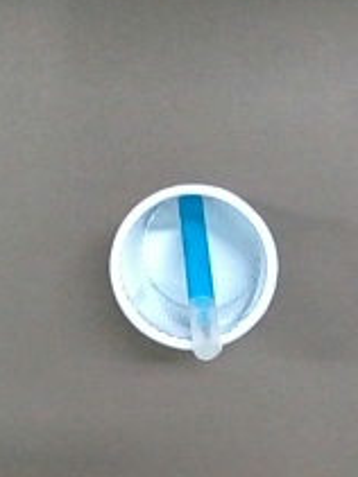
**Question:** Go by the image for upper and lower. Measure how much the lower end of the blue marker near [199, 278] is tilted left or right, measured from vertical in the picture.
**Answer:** 6 degrees right

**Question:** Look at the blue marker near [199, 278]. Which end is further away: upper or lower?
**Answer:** the upper end

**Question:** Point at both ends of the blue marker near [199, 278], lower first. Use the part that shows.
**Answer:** [208, 360] and [190, 195]

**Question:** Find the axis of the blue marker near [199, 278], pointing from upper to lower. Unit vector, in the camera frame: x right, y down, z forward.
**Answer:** (0.07, 0.74, -0.67)

